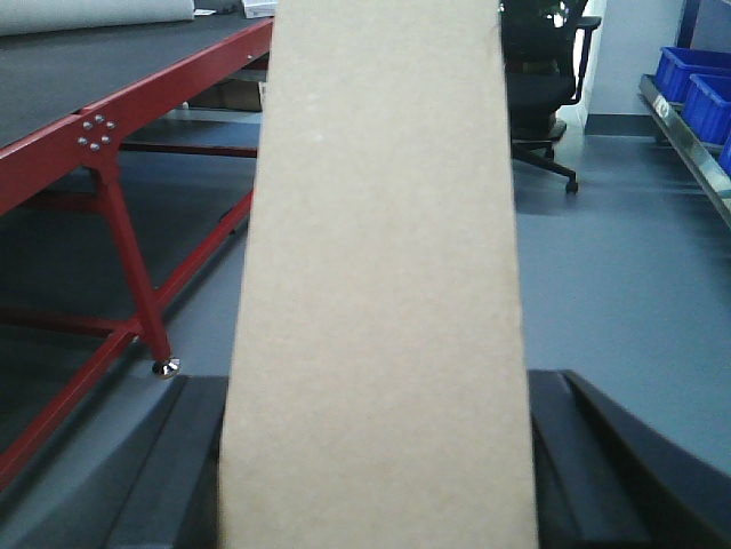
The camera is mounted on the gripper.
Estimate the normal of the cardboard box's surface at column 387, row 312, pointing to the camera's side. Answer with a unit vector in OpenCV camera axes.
(-0.01, -0.26, -0.96)
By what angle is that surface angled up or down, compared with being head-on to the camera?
11 degrees up
